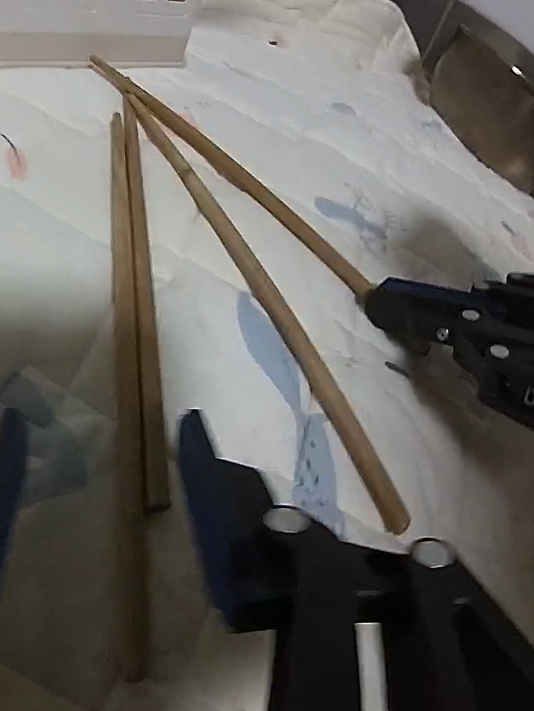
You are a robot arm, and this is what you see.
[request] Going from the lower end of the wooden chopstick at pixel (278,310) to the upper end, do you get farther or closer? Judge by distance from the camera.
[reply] Farther
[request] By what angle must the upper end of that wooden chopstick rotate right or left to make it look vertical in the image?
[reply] Turn it 32 degrees right
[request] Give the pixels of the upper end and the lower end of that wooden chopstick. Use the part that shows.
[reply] (129,99) and (403,531)
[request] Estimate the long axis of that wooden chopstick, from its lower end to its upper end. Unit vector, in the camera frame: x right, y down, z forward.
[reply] (-0.49, -0.82, 0.31)
